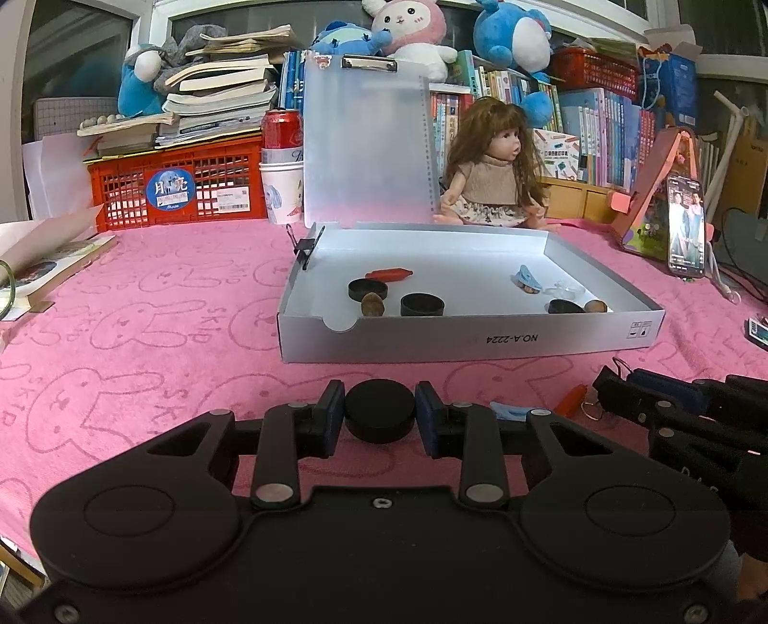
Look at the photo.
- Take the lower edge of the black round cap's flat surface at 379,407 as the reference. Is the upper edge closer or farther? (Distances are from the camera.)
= farther
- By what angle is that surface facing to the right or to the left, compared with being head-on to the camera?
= 0 degrees
